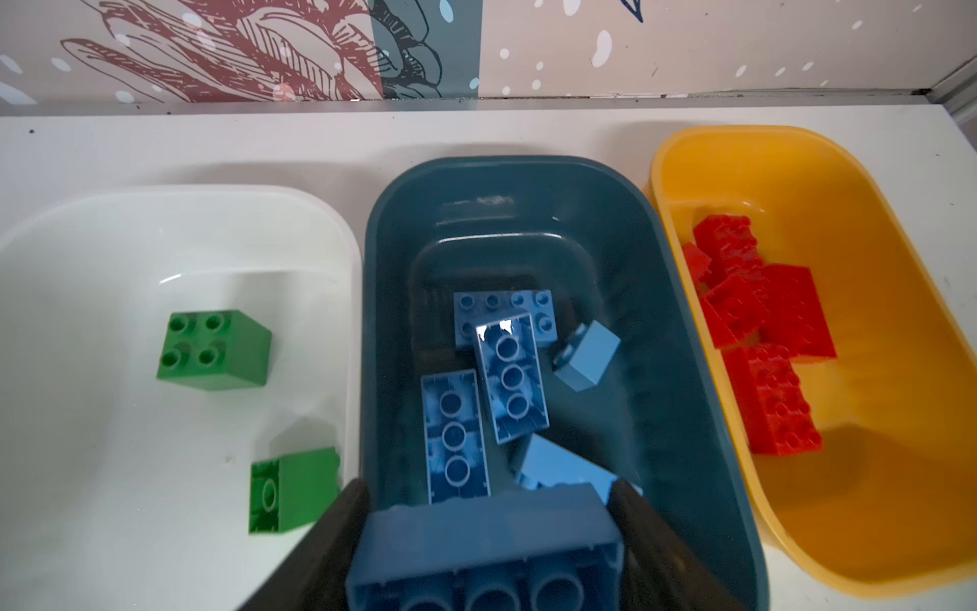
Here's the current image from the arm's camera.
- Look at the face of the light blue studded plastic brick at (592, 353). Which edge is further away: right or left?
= Right
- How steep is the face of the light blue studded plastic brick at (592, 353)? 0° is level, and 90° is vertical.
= 3°
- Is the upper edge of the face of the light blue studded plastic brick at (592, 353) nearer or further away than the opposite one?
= Further away
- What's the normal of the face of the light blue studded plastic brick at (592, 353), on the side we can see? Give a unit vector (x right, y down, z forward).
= (0.12, -0.31, -0.94)
